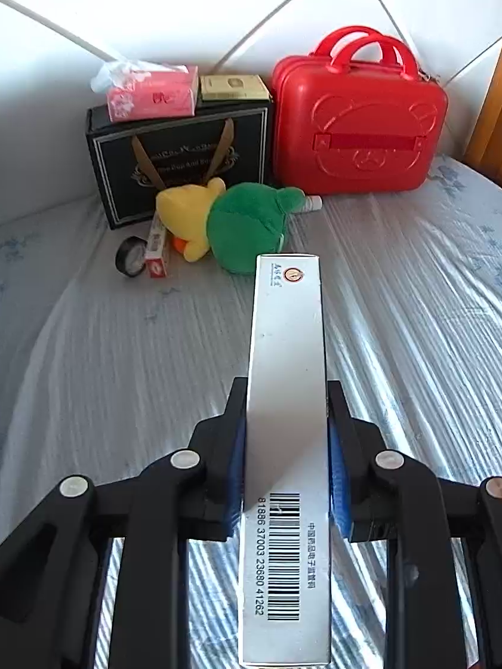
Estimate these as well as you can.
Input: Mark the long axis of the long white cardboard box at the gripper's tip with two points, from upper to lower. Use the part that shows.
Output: (285, 254) and (284, 668)
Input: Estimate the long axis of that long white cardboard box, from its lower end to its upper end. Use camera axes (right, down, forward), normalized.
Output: (0.05, -0.87, 0.49)
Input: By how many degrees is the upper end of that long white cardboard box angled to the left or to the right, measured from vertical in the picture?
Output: 0 degrees
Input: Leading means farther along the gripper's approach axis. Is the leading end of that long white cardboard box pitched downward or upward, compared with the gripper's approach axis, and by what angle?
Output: upward by 39 degrees
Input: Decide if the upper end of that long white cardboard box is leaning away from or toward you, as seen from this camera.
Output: away from me
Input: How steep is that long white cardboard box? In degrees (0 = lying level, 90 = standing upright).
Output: 2 degrees
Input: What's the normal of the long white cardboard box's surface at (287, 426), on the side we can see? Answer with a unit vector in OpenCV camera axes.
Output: (-0.06, -0.46, -0.88)
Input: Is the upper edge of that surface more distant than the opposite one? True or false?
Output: true
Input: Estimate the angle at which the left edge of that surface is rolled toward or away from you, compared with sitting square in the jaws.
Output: 0 degrees
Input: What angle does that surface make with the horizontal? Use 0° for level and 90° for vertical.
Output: 6 degrees
